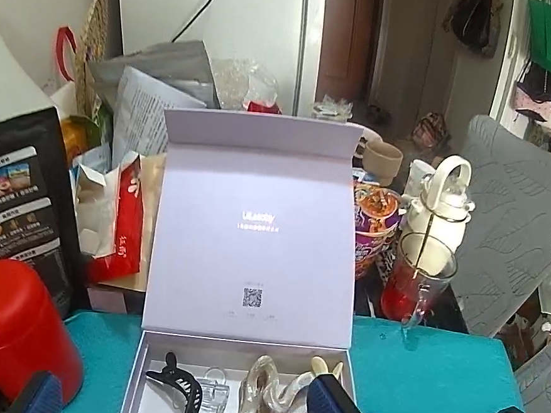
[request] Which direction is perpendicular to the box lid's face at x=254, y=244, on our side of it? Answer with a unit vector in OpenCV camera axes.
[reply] (0.13, -0.38, -0.92)
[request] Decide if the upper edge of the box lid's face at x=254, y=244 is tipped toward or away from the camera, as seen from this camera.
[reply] away
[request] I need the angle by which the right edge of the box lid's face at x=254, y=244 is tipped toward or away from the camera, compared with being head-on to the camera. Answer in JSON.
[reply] {"direction": "away", "degrees": 5}
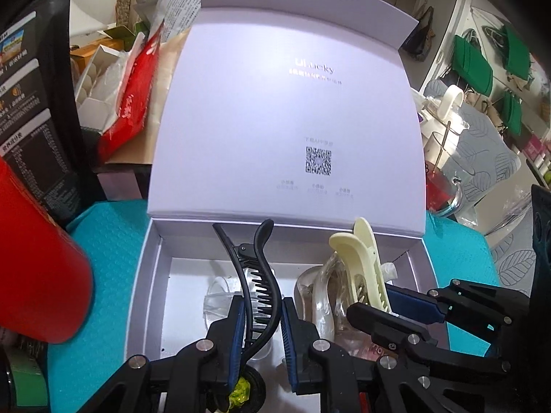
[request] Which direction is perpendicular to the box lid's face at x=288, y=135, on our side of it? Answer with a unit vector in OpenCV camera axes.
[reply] (0.19, -0.09, -0.98)
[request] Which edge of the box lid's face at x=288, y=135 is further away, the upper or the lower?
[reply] upper
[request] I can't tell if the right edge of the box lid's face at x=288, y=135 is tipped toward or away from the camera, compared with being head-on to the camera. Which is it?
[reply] away
